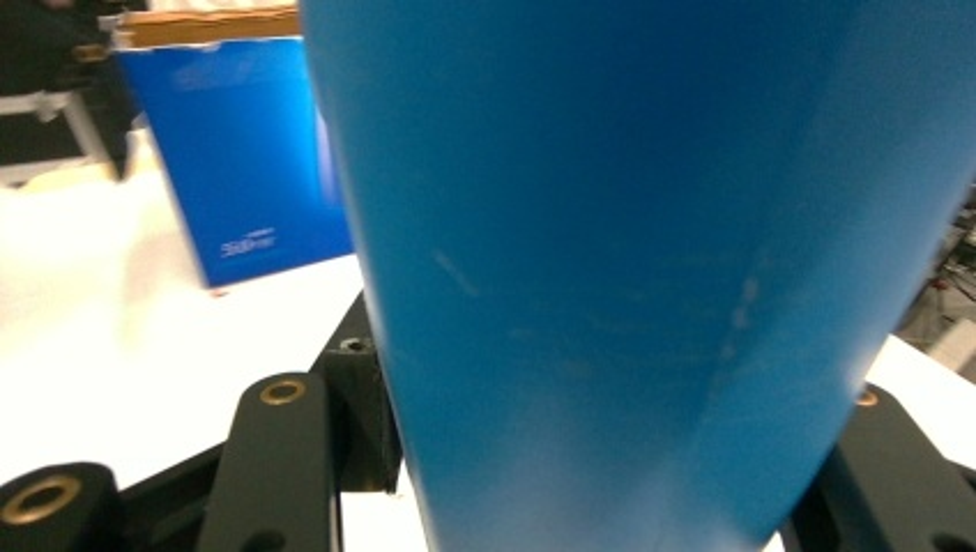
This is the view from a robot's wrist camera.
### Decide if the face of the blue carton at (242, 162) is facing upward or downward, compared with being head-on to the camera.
Down

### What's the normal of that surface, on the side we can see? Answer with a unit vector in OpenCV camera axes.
(0.45, 0.57, -0.68)

